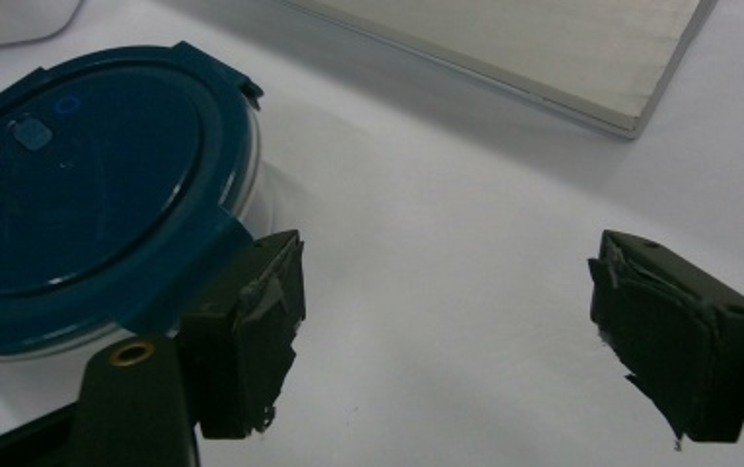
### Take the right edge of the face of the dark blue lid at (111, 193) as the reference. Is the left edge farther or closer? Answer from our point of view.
Farther

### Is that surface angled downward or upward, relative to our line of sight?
Up

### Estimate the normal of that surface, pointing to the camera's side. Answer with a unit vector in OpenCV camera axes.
x=-0.19, y=-0.46, z=-0.87

